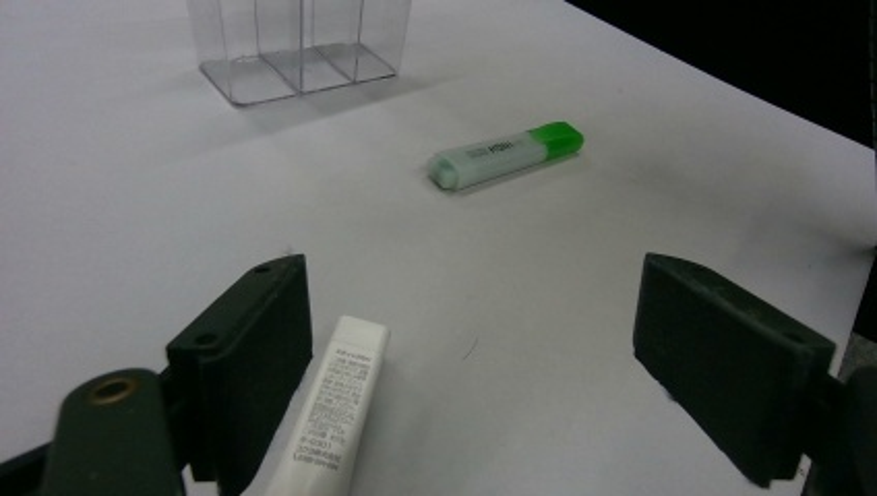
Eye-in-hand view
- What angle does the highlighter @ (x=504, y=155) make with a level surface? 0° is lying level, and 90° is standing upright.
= 0°
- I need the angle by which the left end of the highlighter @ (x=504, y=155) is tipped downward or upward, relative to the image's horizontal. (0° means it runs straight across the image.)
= 17° down
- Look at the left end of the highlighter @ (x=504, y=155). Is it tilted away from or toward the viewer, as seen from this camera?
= toward
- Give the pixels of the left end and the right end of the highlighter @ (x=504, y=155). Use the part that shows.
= (x=430, y=178) and (x=582, y=131)
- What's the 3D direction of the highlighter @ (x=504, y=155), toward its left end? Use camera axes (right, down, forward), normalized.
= x=-0.78, y=0.33, z=-0.54
